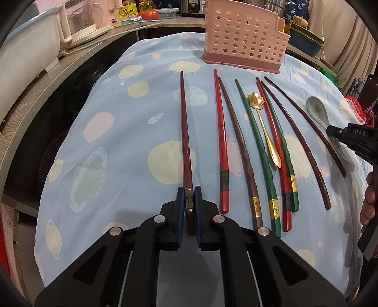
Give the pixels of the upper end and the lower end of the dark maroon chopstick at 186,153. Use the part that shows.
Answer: 181,70 and 192,235
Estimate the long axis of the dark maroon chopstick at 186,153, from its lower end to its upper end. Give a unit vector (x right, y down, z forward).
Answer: [-0.06, -0.86, 0.51]
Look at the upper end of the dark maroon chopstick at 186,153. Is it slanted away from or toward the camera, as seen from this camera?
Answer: away from the camera
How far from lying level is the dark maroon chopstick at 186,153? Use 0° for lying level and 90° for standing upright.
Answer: 0 degrees
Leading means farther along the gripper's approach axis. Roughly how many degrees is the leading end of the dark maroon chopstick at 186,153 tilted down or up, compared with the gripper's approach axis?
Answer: 44 degrees up
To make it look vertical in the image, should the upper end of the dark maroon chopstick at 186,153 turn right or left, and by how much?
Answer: turn it 4 degrees right
